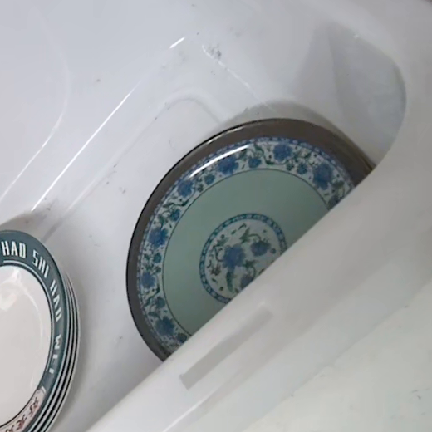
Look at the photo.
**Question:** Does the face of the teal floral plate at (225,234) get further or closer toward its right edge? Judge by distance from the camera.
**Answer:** closer

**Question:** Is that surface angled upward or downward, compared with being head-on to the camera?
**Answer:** upward

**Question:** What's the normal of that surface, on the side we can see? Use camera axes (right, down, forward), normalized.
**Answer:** x=-0.42, y=-0.34, z=-0.84

